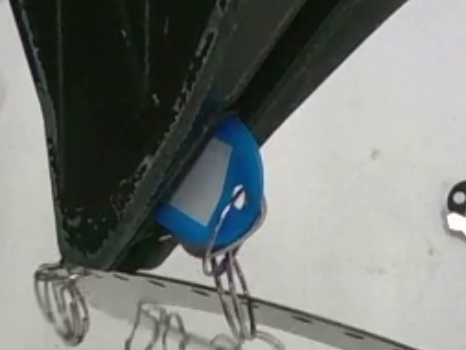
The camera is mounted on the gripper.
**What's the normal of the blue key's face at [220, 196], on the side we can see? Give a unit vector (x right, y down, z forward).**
[-0.47, 0.10, -0.88]

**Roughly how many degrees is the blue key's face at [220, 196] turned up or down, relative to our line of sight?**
8° down

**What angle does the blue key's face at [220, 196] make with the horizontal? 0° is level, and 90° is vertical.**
53°

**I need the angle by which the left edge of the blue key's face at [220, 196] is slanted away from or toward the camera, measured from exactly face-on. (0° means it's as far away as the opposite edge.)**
29° away

